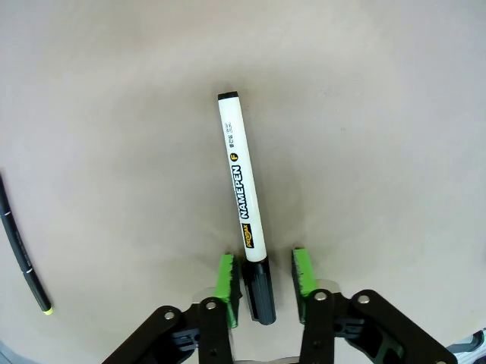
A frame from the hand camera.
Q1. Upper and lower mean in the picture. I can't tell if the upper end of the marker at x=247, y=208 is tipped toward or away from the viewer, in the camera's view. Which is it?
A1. toward

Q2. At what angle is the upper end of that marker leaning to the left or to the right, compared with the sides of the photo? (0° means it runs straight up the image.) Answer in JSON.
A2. {"direction": "left", "degrees": 9}

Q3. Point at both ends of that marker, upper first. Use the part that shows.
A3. x=228, y=92 and x=266, y=324

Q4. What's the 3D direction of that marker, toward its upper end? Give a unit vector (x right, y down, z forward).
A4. x=-0.16, y=-0.95, z=-0.25

